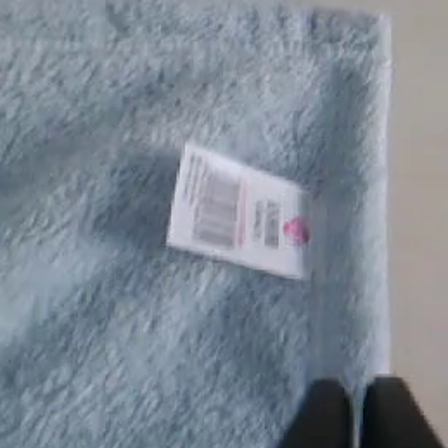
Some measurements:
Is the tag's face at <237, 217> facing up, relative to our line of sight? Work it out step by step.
Normal (right, down, forward): x=0.38, y=-0.32, z=-0.87
Result: Yes.
